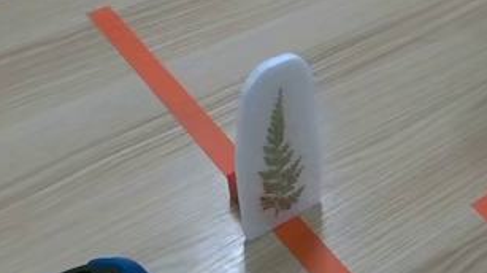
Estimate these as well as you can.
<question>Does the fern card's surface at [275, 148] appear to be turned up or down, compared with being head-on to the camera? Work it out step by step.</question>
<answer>Normal (right, down, forward): (0.50, 0.52, -0.69)
Result: down</answer>
